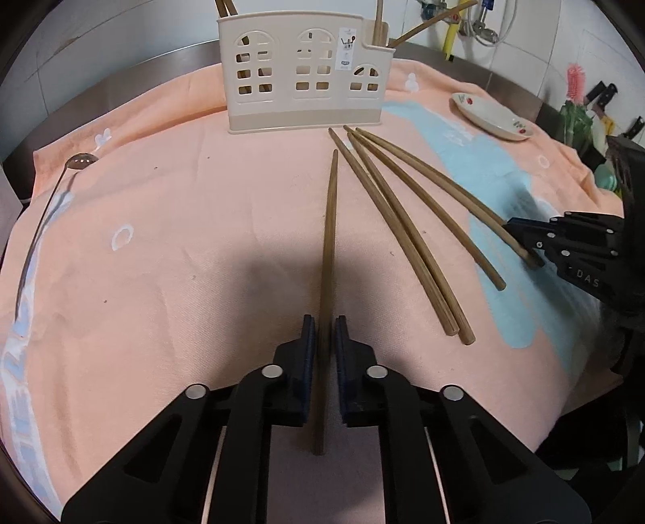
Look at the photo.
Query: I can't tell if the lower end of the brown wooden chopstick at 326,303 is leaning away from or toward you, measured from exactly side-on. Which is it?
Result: Toward me.
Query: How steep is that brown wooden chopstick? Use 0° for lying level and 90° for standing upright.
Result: 0°.
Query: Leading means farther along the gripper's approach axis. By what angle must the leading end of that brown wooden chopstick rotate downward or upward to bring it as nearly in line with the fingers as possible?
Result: Turn it downward by 40°.
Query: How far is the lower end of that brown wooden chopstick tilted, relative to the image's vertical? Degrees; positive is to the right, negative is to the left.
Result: -3
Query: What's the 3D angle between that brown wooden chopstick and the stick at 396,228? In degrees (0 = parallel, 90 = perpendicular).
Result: 20°.
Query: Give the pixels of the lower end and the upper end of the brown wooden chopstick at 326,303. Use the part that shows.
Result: 317,455 and 333,149
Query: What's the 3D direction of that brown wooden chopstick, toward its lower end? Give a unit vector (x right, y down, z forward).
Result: (-0.06, 0.82, -0.56)
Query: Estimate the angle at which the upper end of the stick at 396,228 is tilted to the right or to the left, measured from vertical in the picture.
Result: To the left by 31°.
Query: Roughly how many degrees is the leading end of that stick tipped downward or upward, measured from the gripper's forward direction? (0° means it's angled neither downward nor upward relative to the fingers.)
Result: Upward by 41°.
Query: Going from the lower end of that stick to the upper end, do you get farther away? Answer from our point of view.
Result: Yes.
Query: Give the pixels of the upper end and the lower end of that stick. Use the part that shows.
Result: 328,128 and 454,335
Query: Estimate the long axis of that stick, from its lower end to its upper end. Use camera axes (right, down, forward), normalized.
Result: (-0.29, -0.80, 0.52)
